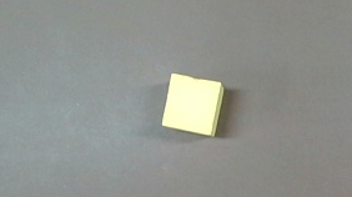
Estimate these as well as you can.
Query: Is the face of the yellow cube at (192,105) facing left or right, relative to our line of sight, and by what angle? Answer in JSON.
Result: {"direction": "left", "degrees": 6}
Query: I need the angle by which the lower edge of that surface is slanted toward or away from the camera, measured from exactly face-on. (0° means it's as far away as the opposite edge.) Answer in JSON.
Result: {"direction": "toward", "degrees": 6}
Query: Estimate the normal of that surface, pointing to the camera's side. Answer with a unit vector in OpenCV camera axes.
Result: [-0.14, -0.11, -0.98]
